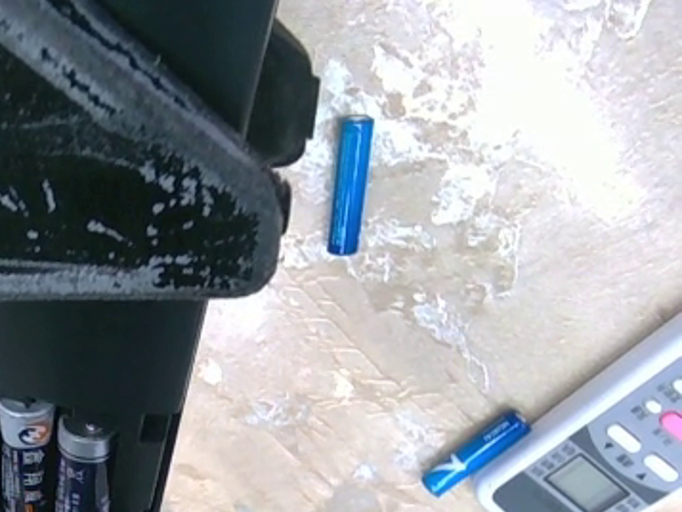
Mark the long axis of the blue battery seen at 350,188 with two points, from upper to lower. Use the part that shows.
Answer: 358,117 and 343,255
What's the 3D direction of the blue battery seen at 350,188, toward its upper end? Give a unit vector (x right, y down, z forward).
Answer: [0.07, -0.95, -0.30]
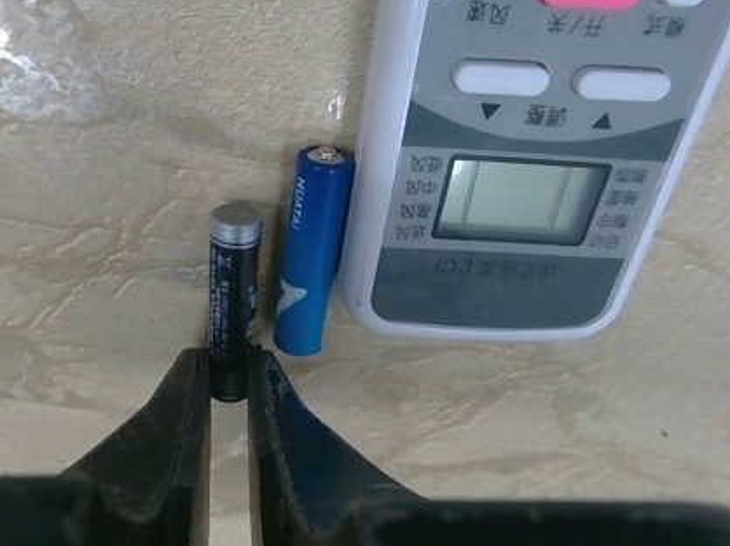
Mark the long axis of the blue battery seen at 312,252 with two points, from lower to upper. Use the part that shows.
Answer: 296,355 and 328,146
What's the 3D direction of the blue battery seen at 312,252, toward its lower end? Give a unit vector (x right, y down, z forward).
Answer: [-0.17, 0.86, 0.48]
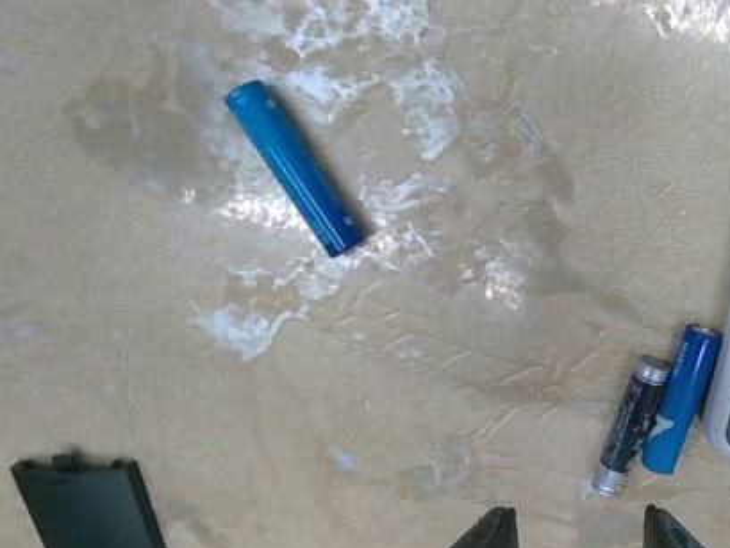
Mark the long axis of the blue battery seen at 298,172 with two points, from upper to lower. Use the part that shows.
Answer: 241,86 and 349,250
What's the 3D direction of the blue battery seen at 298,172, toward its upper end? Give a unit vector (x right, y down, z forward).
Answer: [-0.53, -0.85, -0.02]
